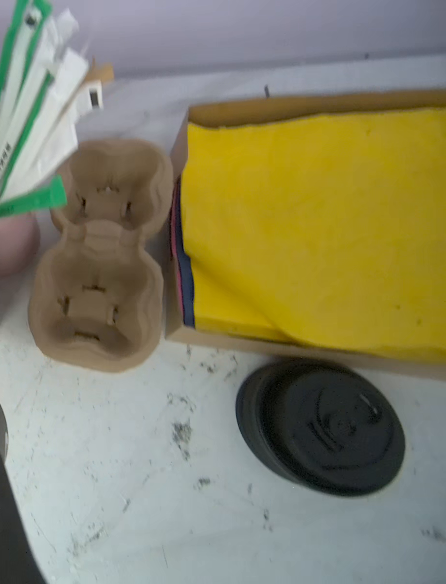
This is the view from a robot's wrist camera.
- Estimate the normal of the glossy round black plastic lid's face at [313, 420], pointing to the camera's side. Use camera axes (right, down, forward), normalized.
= (0.41, -0.26, -0.87)
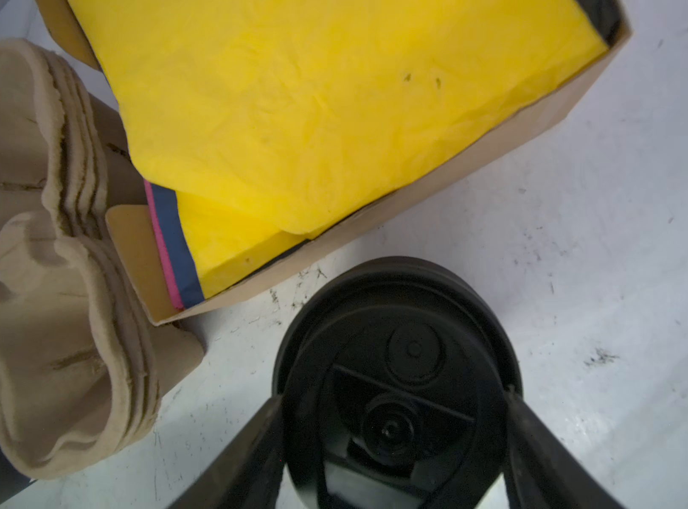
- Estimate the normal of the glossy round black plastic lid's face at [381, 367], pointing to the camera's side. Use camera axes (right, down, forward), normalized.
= (-0.24, 0.02, -0.97)
